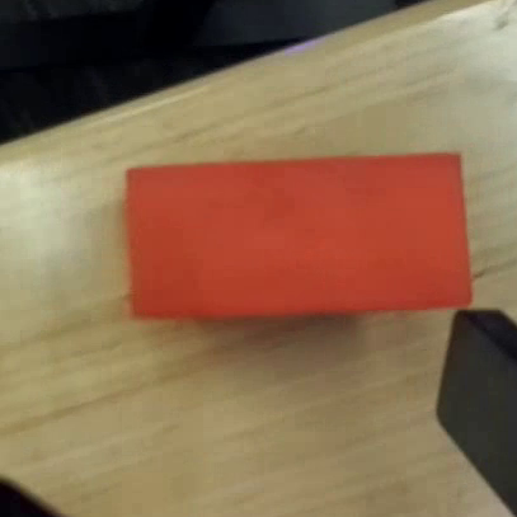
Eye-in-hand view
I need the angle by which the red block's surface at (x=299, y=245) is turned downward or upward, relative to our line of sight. 6 degrees up
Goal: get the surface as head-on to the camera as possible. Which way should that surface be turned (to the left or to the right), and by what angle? turn it 14 degrees left
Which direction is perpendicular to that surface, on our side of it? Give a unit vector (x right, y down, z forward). [0.19, -0.09, -0.98]
